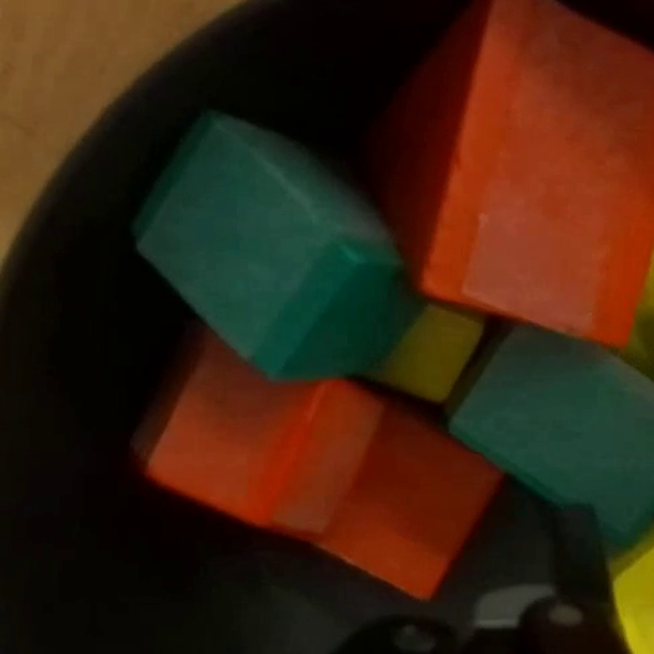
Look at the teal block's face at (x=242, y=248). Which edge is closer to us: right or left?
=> The right edge.
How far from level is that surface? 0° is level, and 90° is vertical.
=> 23°.
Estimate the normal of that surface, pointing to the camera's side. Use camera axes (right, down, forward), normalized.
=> [-0.47, 0.00, -0.88]
